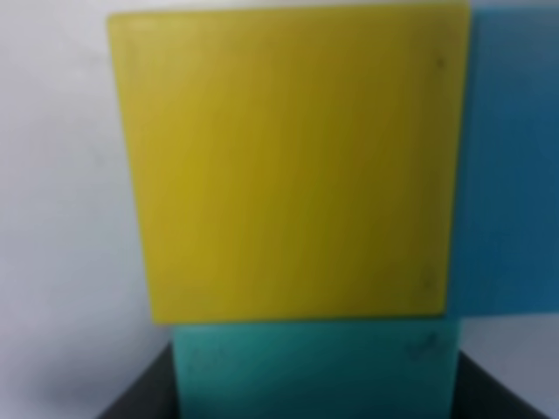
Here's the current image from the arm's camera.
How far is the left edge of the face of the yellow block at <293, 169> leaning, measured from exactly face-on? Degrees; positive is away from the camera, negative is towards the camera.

-4

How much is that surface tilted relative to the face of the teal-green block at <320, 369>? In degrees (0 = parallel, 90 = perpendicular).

1 degree.

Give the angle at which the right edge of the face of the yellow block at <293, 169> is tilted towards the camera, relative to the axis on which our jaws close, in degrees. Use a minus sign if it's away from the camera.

-2

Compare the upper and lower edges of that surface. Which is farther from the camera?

The lower edge.

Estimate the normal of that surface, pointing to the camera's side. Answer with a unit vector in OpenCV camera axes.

(0.04, 0.33, -0.94)

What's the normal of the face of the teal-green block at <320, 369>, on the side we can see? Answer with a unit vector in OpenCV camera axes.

(0.02, 0.33, -0.94)

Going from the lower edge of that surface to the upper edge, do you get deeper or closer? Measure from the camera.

Closer.

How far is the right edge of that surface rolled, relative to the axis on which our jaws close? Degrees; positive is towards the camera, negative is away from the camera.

-1

